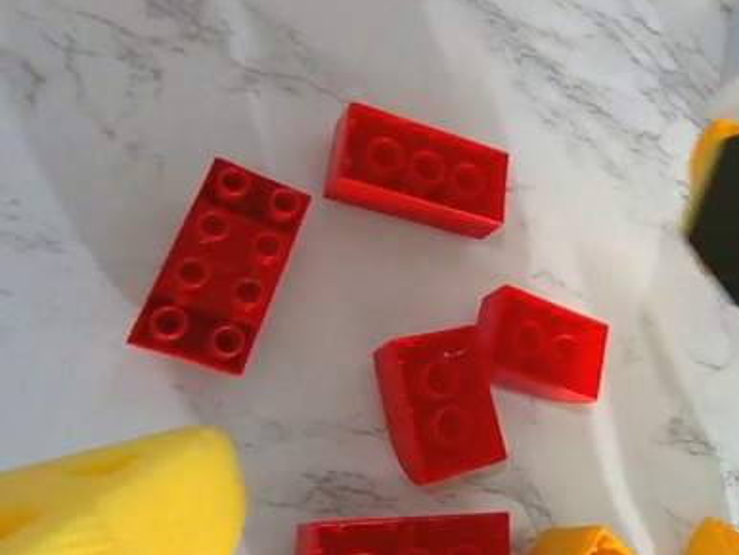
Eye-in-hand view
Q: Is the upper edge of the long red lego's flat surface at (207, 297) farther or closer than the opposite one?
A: farther
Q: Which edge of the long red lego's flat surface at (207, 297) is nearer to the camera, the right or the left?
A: the left edge
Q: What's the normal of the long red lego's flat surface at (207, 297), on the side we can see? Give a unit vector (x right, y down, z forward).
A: x=0.34, y=-0.19, z=-0.92
